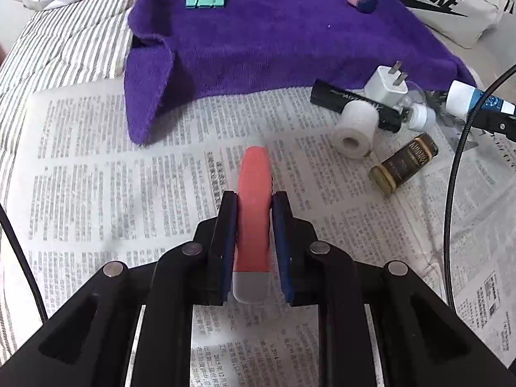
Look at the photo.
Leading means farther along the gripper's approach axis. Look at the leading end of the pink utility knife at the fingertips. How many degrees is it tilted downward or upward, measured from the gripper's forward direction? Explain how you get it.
Ends: upper (256,145); lower (251,303)
Axis, lower to upper (right, down, forward): [0.02, -0.93, 0.36]
Fingers: [-0.03, -0.48, 0.88]
Result: 41 deg up.
